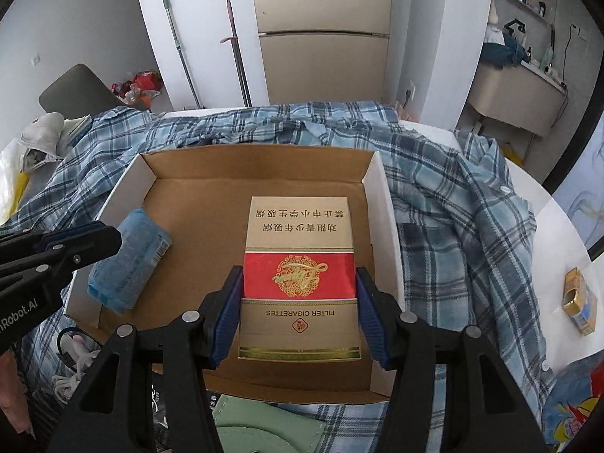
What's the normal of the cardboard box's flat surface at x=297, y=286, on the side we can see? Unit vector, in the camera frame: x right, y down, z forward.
(-0.02, -0.44, -0.90)

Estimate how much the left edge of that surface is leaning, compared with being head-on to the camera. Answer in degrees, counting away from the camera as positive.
2

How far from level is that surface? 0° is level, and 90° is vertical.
5 degrees

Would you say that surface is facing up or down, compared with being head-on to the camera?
up

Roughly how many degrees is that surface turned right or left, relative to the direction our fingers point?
3 degrees left

